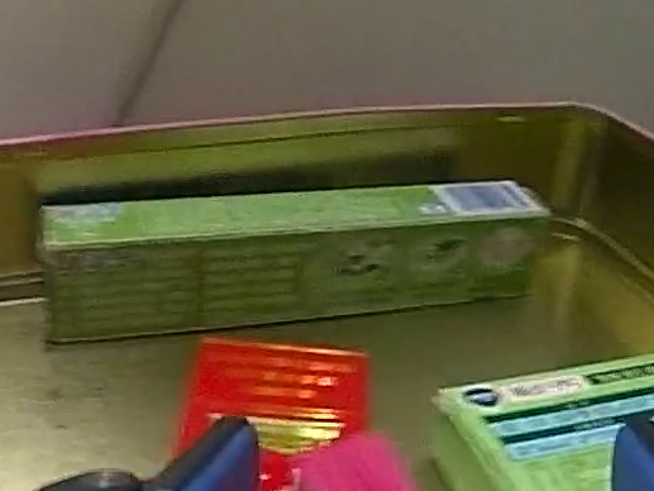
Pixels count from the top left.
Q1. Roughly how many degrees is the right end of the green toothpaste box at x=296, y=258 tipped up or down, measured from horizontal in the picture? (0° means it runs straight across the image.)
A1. up by 6 degrees

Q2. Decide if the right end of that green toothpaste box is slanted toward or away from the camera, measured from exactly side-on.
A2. away from the camera

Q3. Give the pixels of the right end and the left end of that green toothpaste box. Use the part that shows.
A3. x=551, y=229 and x=41, y=286

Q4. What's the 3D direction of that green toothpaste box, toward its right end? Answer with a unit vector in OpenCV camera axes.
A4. (0.94, -0.10, 0.32)

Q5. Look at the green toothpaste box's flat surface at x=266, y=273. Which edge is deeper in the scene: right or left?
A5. the right edge

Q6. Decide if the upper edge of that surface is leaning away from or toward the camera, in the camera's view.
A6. toward the camera

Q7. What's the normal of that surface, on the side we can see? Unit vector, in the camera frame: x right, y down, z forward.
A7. (0.33, 0.35, -0.88)

